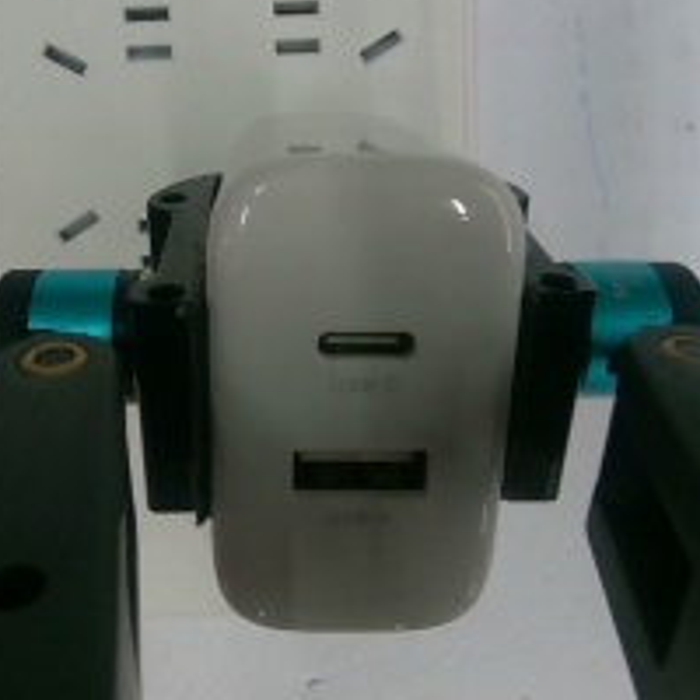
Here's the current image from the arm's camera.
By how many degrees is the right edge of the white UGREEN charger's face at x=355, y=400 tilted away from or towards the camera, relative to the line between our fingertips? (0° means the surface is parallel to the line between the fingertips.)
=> Towards the camera by 2°.
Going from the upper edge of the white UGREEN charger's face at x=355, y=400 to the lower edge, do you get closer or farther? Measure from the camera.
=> Farther.
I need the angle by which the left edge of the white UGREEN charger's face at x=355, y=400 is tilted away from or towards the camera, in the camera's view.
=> Towards the camera by 4°.
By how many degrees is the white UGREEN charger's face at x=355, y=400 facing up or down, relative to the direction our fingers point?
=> Up by 3°.
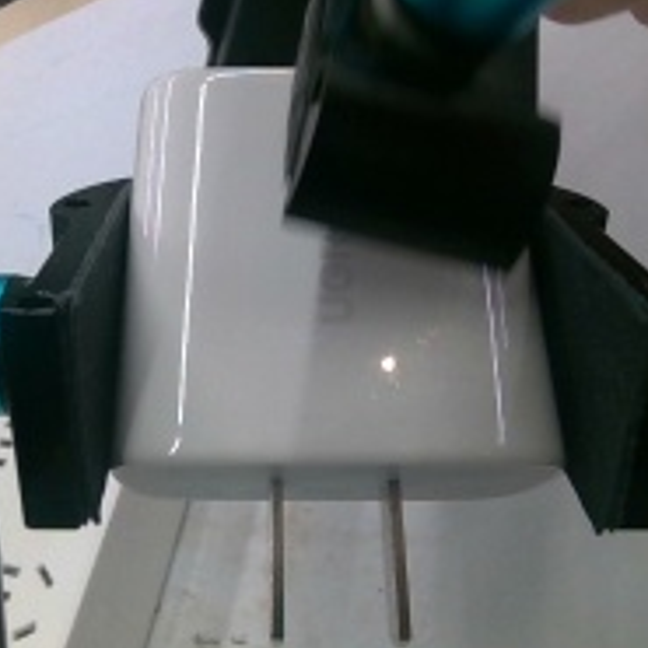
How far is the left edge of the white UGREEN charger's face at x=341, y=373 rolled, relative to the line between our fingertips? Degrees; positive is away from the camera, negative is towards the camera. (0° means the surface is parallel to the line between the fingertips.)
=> 1
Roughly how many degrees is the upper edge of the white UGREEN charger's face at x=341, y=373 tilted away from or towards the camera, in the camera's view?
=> Away from the camera by 7°.
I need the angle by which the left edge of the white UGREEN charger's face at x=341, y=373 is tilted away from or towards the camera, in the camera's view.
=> Towards the camera by 6°.
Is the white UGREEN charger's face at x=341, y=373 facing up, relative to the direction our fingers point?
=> Yes.
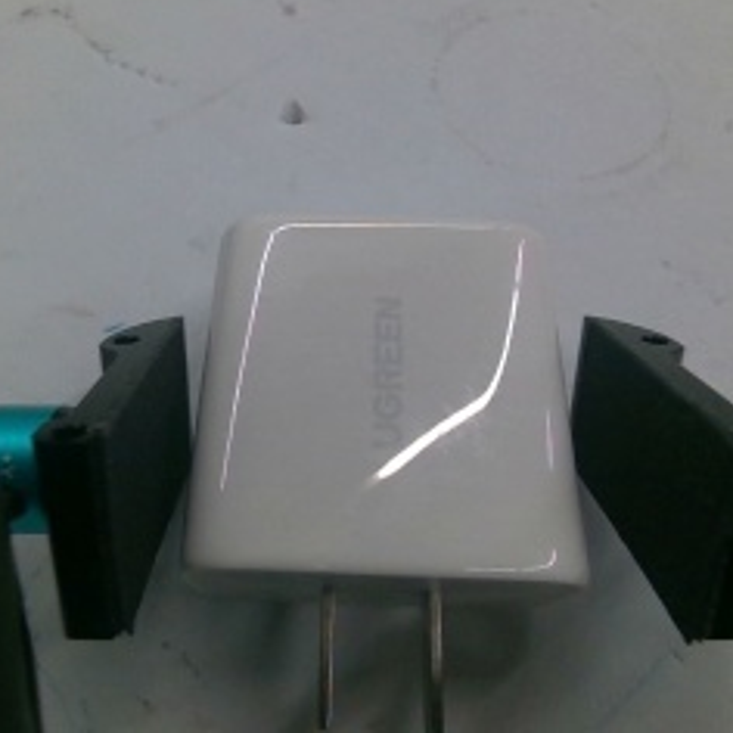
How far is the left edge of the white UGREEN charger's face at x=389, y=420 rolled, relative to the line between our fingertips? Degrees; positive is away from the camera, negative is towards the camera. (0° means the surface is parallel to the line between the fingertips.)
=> 0
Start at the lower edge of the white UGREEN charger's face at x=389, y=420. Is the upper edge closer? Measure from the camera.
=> No.
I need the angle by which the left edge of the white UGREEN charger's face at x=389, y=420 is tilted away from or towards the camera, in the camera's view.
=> Towards the camera by 6°.
